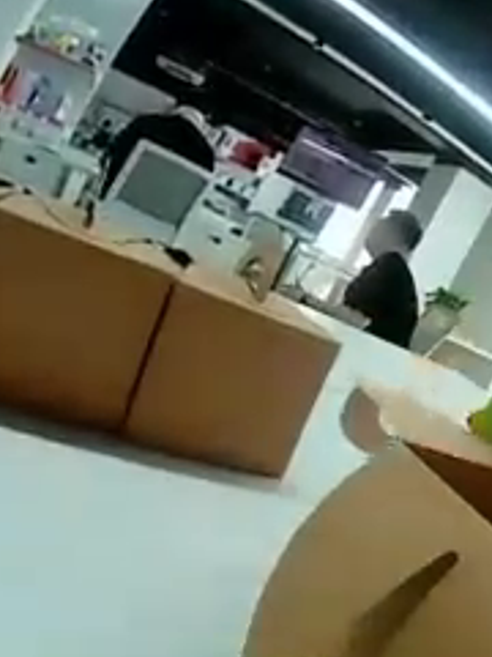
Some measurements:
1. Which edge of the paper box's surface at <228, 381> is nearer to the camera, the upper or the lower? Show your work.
Normal (right, down, forward): [0.24, 0.29, -0.93]
Result: the upper edge
